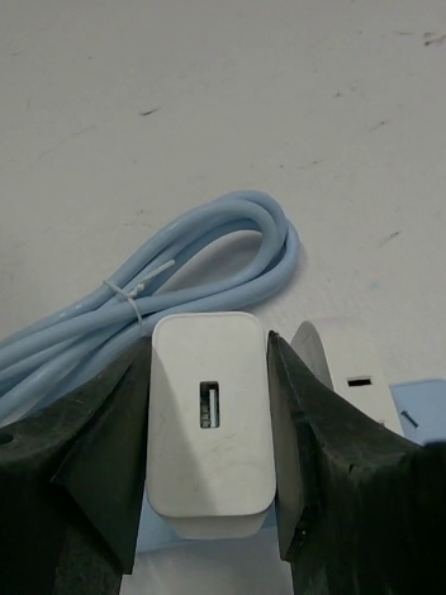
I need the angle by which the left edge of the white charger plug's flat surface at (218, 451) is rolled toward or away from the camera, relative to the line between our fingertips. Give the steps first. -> Normal (right, down, forward): [0.07, -0.46, -0.88]
Line between the fingertips: [1.00, 0.00, -0.02]
Result: 5° toward.
